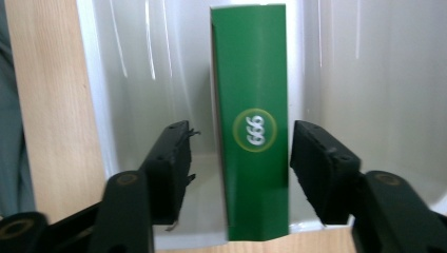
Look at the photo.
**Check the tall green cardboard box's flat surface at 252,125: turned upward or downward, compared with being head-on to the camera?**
down

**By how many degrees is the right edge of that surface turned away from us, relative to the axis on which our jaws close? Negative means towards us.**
-2

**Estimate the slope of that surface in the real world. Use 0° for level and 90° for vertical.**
5°

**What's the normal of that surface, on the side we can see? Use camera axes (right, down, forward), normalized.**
x=-0.03, y=0.19, z=-0.98

